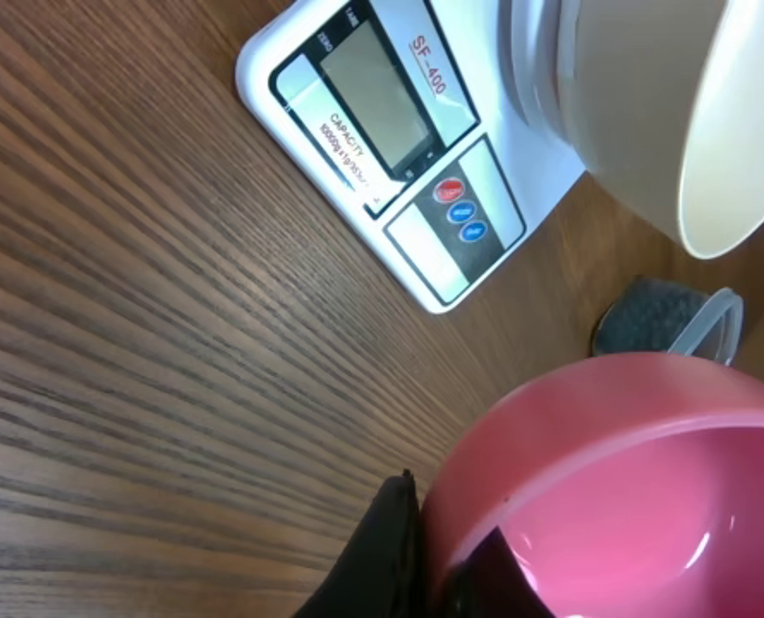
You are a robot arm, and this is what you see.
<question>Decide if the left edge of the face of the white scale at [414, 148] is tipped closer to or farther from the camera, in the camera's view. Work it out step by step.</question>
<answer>Normal (right, down, forward): (0.53, 0.56, -0.64)
Result: closer to the camera</answer>
